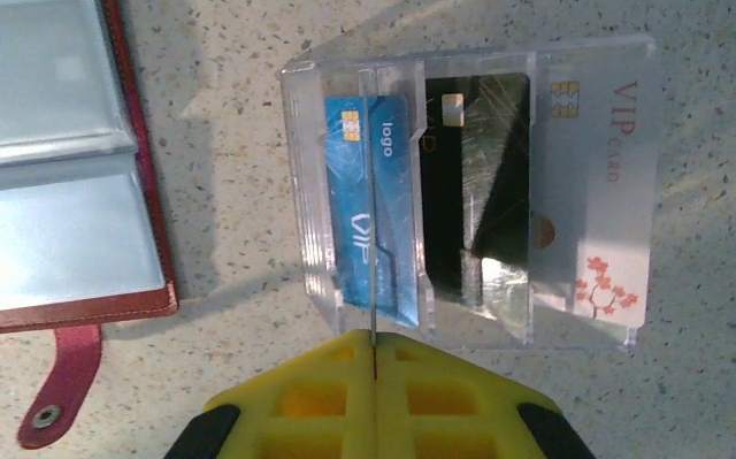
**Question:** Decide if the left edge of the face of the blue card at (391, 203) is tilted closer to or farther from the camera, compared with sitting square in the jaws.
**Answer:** farther

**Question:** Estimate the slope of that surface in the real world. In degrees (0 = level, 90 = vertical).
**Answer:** 40°

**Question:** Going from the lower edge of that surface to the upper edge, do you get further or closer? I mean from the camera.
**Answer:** closer

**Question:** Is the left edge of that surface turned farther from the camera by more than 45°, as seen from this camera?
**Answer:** no

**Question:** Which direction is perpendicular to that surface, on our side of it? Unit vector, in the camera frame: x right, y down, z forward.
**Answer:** x=-0.62, y=0.28, z=-0.73

